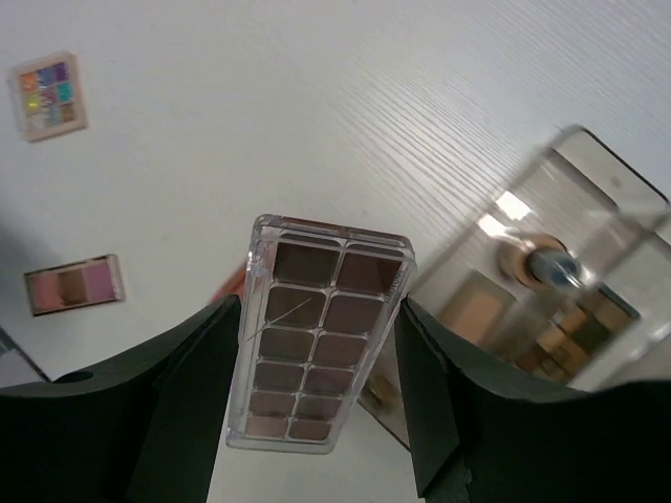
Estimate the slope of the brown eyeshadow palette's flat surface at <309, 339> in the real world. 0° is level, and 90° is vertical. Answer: 31°
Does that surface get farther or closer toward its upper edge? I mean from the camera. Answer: Closer
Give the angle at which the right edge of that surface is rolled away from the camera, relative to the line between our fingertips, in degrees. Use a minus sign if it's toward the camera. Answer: 0
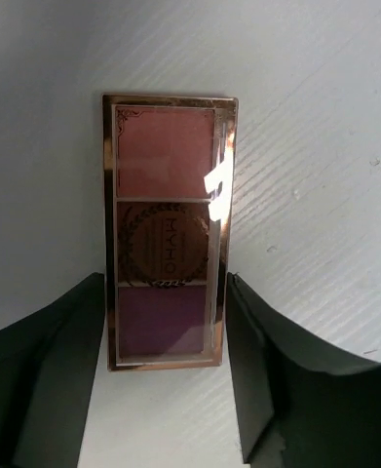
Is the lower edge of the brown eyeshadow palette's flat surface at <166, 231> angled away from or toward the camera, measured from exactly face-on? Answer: Away
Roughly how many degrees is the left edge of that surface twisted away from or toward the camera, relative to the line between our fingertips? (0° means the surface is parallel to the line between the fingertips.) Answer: 8° toward
